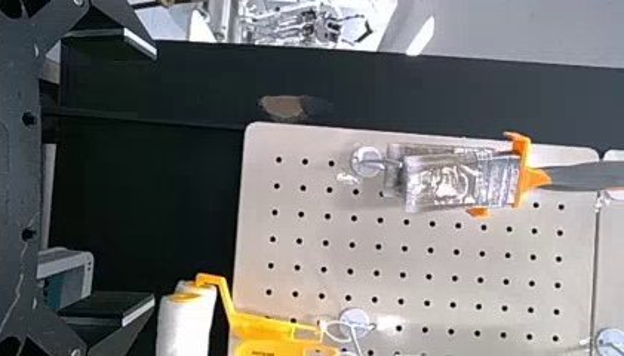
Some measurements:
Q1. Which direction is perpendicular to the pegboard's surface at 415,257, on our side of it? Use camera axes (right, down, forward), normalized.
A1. (0.01, -0.03, -1.00)

